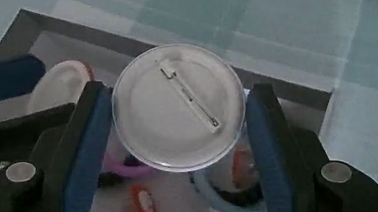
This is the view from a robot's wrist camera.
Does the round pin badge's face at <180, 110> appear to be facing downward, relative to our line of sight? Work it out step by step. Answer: Normal (right, down, forward): (-0.03, -0.24, -0.97)
Result: no
